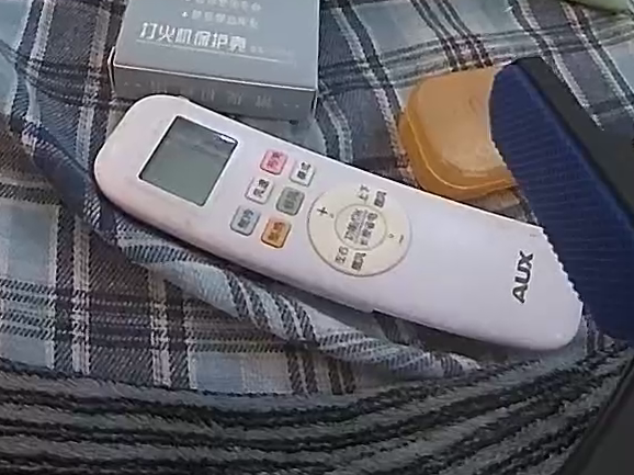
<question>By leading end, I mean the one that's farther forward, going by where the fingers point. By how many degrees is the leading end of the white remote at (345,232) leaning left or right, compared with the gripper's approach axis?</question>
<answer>67 deg left.</answer>
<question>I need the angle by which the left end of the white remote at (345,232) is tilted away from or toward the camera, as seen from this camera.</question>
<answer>6 deg toward the camera.</answer>
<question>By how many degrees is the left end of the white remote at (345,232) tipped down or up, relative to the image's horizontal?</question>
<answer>20 deg up.</answer>
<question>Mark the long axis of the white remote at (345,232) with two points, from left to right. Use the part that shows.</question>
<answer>(110,130) and (588,306)</answer>
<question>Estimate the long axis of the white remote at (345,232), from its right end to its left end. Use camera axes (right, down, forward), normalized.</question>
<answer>x=-0.92, y=-0.39, z=-0.05</answer>
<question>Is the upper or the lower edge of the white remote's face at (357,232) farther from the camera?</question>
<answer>The upper edge.</answer>
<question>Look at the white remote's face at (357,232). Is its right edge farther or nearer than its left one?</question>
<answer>Farther.</answer>
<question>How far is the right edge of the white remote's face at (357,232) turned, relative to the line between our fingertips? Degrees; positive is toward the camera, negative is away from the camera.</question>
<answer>-6</answer>
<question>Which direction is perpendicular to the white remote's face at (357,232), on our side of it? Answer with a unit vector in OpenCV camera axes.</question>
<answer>x=0.22, y=-0.41, z=-0.88</answer>
